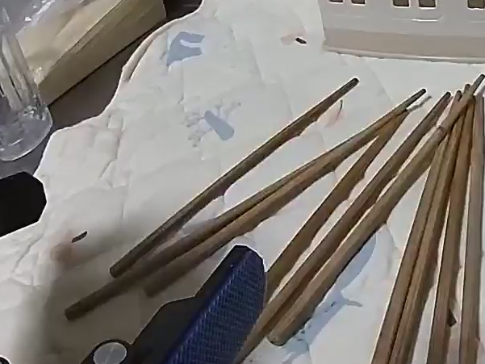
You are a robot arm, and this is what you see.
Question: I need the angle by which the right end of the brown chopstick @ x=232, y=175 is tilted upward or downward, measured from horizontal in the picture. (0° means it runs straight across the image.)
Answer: 38° up

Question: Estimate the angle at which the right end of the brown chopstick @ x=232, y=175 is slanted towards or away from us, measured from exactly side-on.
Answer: 19° away

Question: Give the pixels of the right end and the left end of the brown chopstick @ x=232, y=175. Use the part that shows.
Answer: x=358, y=80 and x=111, y=274

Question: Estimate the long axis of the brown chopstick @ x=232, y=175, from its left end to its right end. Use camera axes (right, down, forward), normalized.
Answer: (0.76, -0.58, 0.30)

